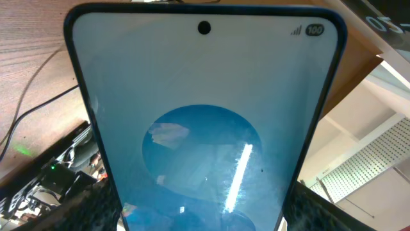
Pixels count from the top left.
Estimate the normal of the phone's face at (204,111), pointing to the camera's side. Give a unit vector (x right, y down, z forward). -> (-0.01, 0.46, -0.89)
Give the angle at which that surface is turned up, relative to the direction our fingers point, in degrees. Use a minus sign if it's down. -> -1
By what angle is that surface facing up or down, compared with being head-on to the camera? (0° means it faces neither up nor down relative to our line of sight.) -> down by 26 deg
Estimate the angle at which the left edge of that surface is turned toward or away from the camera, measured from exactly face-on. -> away from the camera by 1 deg
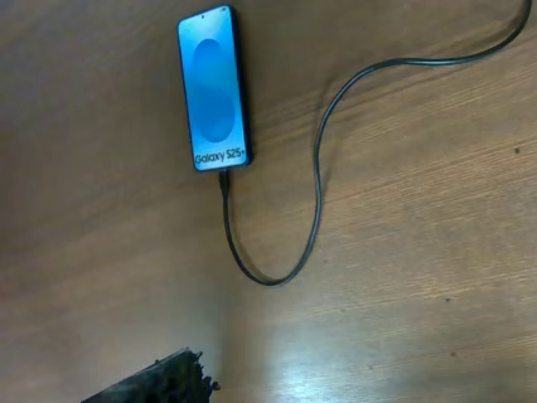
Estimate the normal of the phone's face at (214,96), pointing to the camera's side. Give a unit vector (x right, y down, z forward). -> (-0.63, 0.04, -0.77)
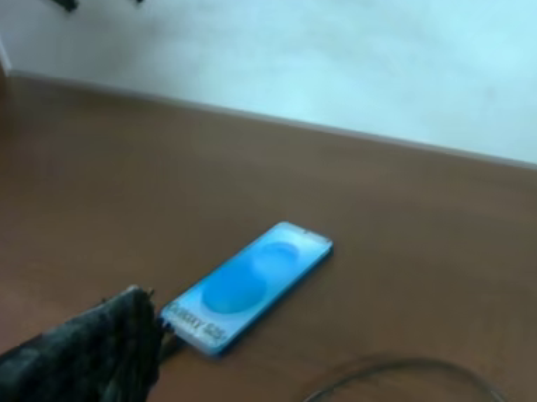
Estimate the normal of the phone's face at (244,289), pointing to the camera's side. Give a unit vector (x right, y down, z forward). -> (-0.09, -0.83, -0.55)
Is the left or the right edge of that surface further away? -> the left edge
